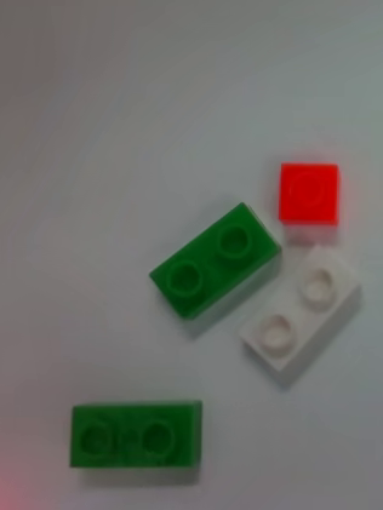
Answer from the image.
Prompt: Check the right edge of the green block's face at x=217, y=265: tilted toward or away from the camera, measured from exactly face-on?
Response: toward

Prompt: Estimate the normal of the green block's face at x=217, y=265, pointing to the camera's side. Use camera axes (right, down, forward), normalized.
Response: (-0.27, -0.09, -0.96)

